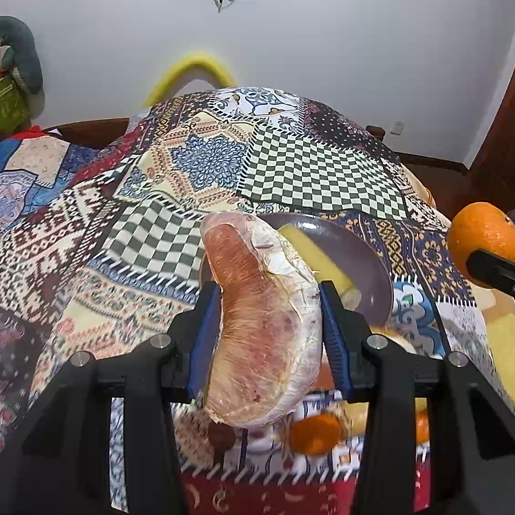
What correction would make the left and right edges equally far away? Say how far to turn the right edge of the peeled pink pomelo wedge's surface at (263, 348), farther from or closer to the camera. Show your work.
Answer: Normal (right, down, forward): [-0.52, -0.30, -0.80]
Result: Turn it farther from the camera by 30°.
